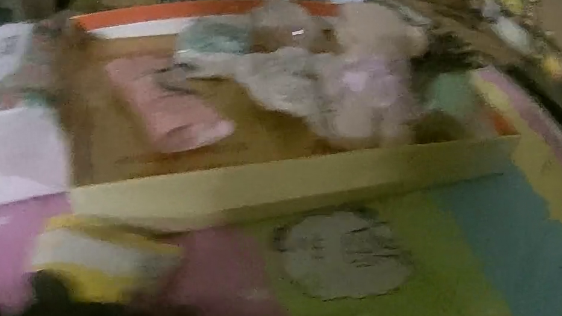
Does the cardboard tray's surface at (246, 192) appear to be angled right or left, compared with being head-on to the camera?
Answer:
right
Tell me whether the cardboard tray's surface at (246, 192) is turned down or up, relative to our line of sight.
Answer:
down
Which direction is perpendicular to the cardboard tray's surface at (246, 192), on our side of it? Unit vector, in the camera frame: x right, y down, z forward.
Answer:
(0.40, 0.64, -0.66)
